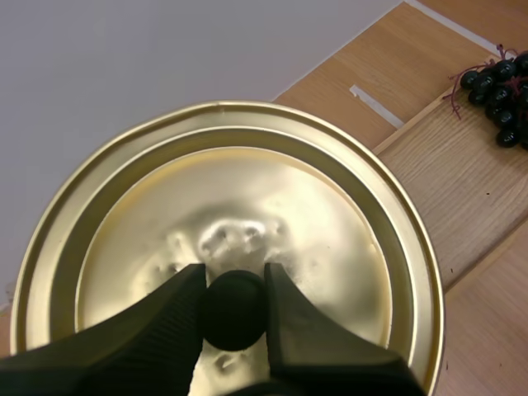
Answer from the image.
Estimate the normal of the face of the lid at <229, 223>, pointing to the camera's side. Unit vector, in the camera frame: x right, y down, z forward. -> [0.00, -0.17, -0.99]
